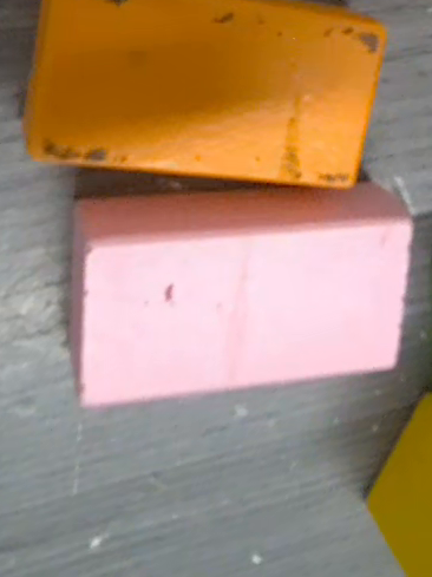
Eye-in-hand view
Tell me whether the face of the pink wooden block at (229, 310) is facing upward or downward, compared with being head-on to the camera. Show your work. Normal (right, down, forward): [0.30, 0.48, -0.83]
Result: down
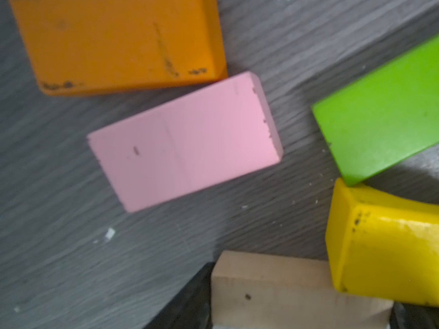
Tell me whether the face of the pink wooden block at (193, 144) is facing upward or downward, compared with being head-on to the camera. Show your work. Normal (right, down, forward): [-0.37, 0.27, -0.89]
Result: down
